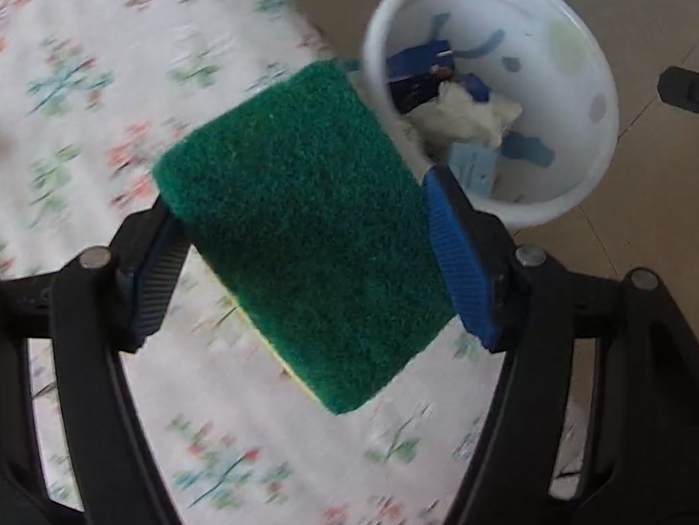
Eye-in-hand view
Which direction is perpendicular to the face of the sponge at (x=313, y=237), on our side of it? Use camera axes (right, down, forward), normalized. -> [0.35, 0.07, -0.94]
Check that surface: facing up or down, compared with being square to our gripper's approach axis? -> up
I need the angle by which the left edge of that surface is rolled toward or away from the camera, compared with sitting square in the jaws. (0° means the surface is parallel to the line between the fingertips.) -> toward the camera by 14 deg
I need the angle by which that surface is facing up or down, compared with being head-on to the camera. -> down by 1 deg
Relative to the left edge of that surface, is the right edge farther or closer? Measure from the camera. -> farther
